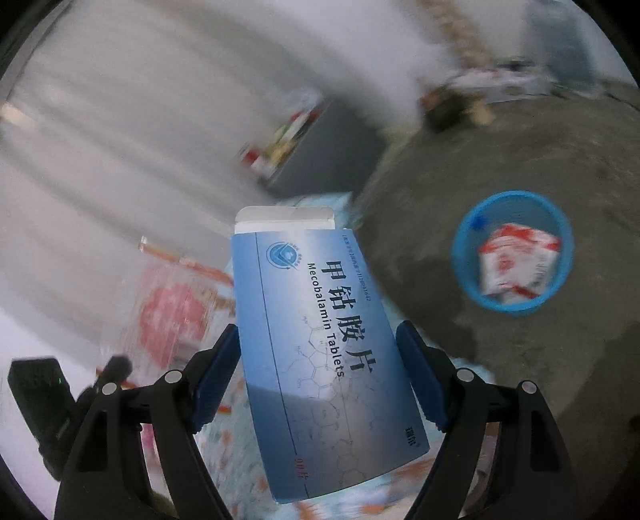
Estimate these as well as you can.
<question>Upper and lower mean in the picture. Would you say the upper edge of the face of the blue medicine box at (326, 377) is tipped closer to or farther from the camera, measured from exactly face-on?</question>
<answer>farther from the camera</answer>
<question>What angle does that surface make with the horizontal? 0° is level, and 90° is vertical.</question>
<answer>55°</answer>
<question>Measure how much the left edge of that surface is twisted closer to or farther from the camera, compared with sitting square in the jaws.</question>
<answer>closer to the camera by 7°</answer>
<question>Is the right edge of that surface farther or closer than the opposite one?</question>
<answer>farther</answer>
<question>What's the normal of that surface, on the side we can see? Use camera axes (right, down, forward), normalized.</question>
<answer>[0.13, -0.63, -0.77]</answer>
